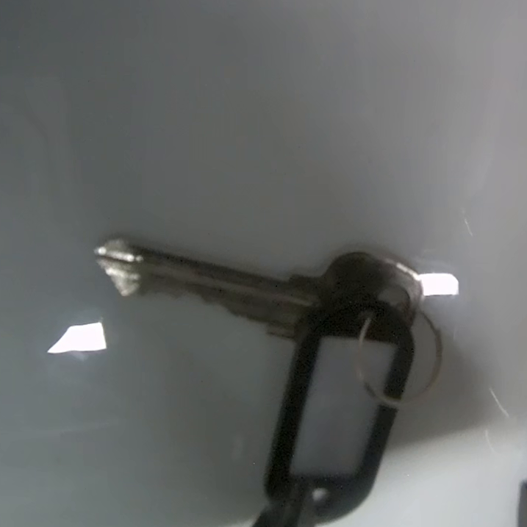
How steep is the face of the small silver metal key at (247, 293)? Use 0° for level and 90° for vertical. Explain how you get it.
Normal (right, down, forward): [-0.01, 0.41, -0.91]
Up: [-0.01, 0.41, -0.91]
Result: 0 deg.
